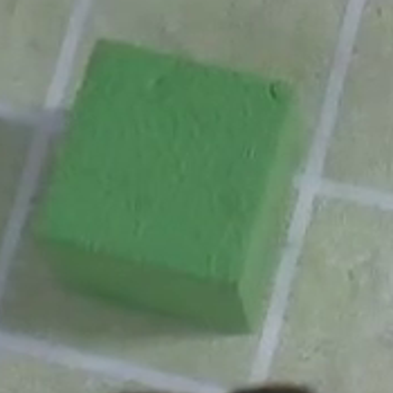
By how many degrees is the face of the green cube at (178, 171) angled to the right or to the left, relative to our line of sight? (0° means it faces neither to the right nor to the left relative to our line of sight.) 5° to the left
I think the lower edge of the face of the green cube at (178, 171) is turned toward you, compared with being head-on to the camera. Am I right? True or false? true
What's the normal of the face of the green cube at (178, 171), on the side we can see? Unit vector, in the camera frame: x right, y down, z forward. (-0.08, -0.30, -0.95)
